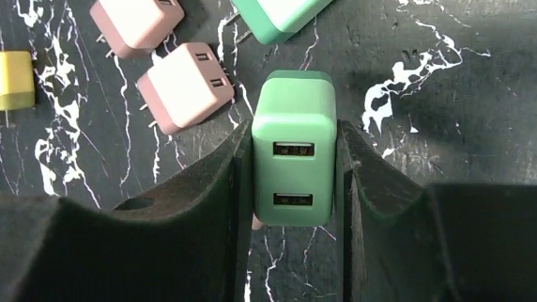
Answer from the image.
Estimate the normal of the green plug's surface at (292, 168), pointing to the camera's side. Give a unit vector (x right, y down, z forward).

[-0.10, 0.46, -0.88]

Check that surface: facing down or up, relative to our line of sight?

down

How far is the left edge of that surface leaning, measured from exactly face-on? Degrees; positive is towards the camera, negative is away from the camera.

-3

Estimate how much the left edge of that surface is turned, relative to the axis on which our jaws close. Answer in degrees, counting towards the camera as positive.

0

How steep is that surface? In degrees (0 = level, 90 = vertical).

25 deg

